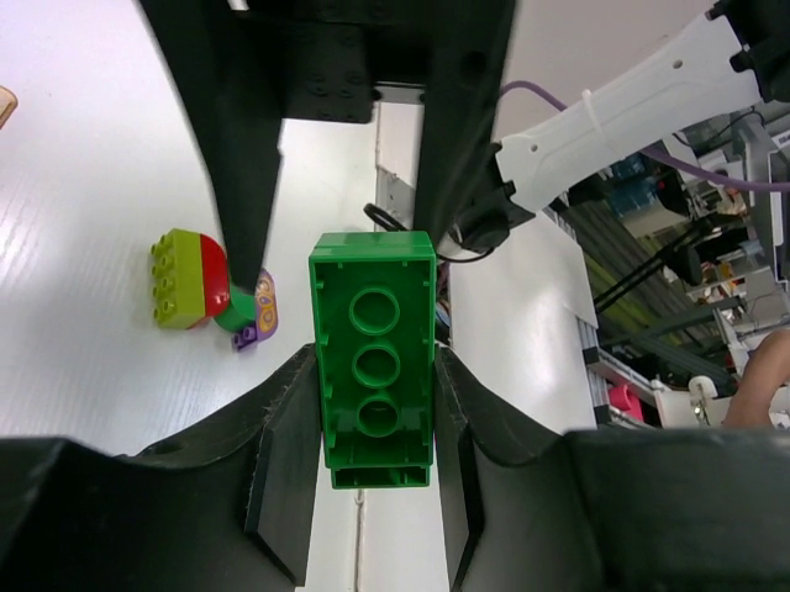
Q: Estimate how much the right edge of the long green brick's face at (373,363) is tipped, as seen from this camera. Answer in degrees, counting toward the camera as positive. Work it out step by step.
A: Normal (right, down, forward): (-0.04, 0.29, -0.96)
Result: 5
